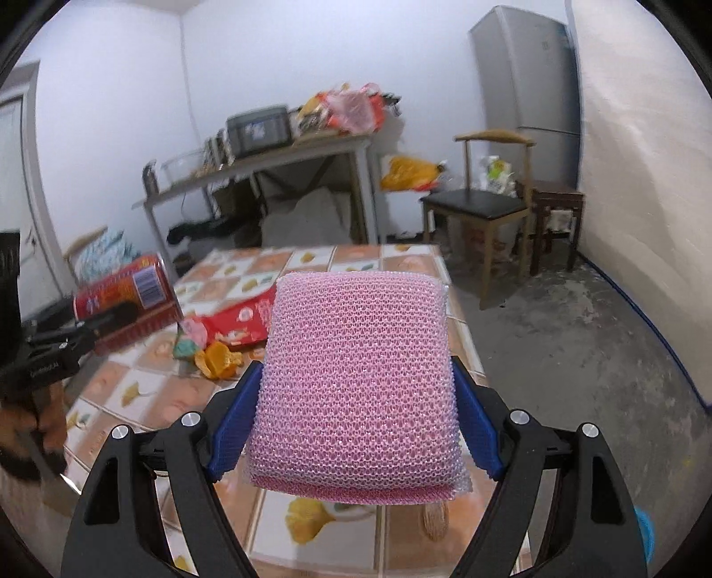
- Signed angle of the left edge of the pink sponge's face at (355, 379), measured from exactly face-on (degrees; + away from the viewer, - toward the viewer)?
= 6
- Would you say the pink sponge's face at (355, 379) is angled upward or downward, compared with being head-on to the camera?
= Up.
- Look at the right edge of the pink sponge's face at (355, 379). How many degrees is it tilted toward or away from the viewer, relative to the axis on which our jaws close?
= 6 deg toward.
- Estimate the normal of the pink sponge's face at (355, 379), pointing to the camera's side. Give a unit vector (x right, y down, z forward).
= x=-0.10, y=-0.63, z=-0.77
